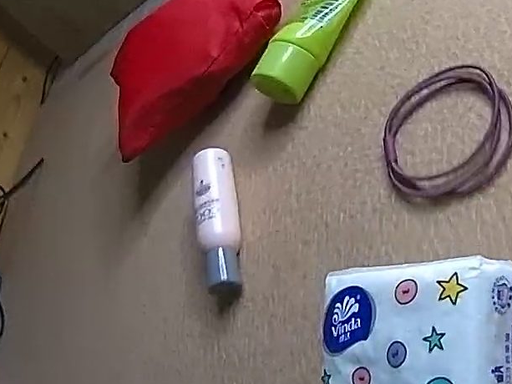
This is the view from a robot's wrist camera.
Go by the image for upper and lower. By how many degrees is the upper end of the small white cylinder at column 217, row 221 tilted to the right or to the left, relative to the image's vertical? Left by 6°.
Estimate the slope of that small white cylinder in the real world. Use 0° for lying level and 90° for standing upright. 6°.
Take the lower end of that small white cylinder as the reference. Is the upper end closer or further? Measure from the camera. Further.
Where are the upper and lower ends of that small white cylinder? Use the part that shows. column 211, row 147 and column 227, row 294
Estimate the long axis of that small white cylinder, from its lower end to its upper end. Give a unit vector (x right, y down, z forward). (-0.13, -0.84, 0.53)
